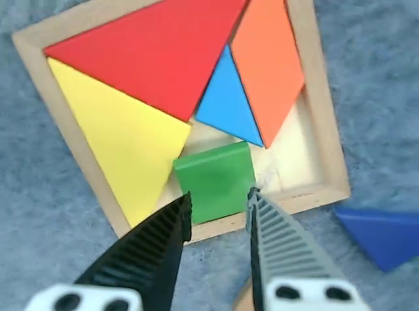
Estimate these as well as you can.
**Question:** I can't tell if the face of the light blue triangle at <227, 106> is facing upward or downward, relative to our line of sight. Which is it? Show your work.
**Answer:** Normal (right, down, forward): (-0.04, 0.36, -0.93)
Result: Down.

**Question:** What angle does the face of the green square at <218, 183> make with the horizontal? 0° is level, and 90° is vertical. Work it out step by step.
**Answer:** Normal (right, down, forward): (0.03, 0.40, -0.92)
Up: (-0.03, 0.34, -0.94)
Result: 5 degrees.

